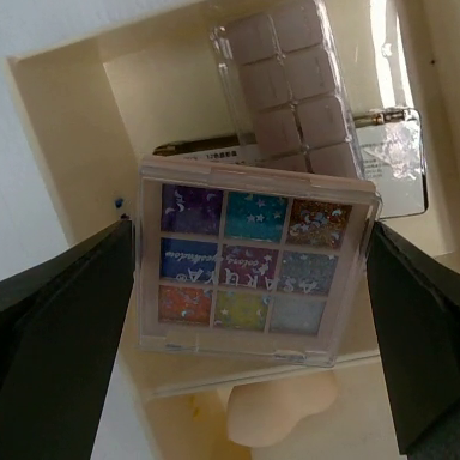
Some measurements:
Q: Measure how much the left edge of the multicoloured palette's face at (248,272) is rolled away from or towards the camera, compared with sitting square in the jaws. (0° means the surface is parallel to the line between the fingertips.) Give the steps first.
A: Normal (right, down, forward): x=-0.09, y=0.51, z=-0.86
Line between the fingertips: x=1.00, y=0.01, z=-0.09
Result: 0 deg.
